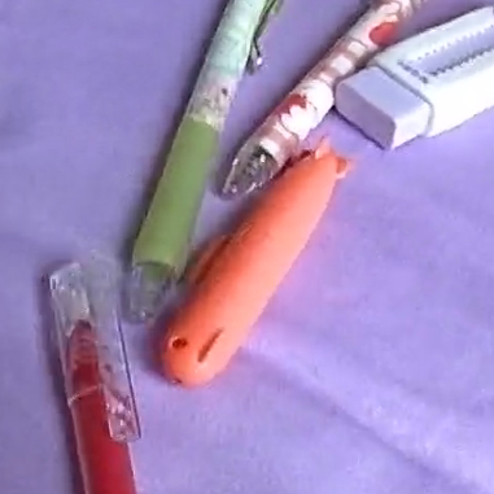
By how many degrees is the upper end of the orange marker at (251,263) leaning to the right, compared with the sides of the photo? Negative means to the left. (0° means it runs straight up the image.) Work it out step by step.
Ends: upper (329,148); lower (174,380)
Result: 34

